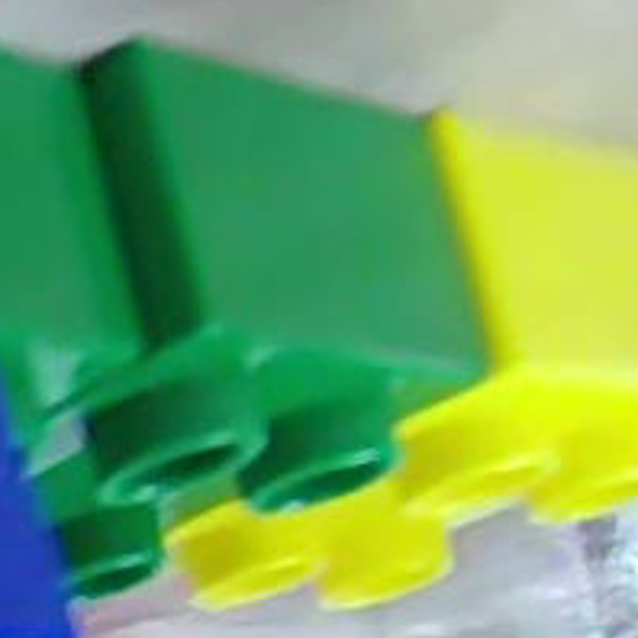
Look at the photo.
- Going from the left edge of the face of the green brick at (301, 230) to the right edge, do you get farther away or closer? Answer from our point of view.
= farther away
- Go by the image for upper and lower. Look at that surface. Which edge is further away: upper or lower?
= the upper edge
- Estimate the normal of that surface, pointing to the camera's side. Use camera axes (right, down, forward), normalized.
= [0.83, -0.39, -0.40]
